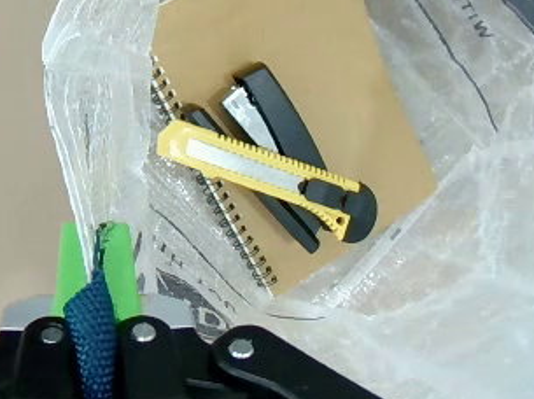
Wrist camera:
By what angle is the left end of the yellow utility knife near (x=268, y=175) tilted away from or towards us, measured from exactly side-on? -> 29 deg towards
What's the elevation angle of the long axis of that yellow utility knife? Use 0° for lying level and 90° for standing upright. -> 7 deg
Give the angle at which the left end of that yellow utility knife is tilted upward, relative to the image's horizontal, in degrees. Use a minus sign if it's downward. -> 22
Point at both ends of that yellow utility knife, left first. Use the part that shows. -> (x=160, y=132) and (x=376, y=218)
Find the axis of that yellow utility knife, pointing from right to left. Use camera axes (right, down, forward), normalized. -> [-0.82, -0.31, -0.48]
